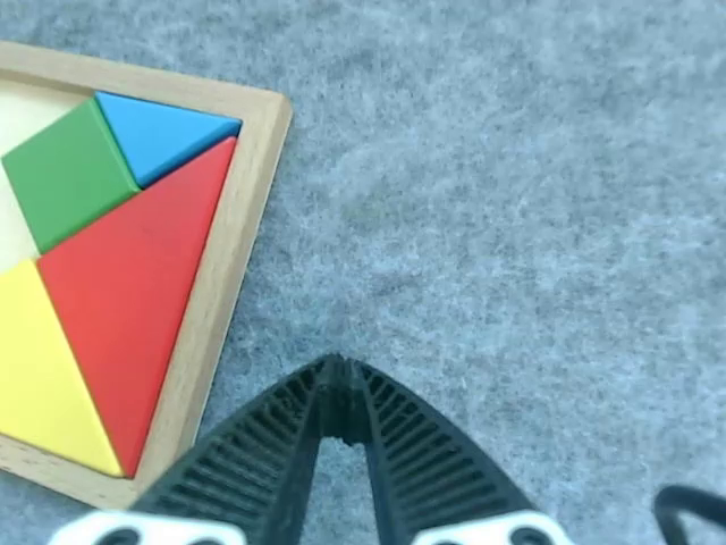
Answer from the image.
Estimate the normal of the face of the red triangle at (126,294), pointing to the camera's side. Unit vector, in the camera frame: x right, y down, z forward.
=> (-0.17, -0.14, -0.98)
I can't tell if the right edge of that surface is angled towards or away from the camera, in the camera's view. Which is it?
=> towards
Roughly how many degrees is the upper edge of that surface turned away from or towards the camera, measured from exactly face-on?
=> 7 degrees away
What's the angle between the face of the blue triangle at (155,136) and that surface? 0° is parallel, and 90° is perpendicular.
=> 2 degrees
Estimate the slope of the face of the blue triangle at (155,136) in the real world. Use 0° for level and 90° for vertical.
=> 2 degrees
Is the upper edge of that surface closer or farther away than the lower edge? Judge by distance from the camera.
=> farther away
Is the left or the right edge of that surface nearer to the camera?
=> right
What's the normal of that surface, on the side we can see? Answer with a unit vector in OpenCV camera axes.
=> (-0.17, -0.18, -0.97)
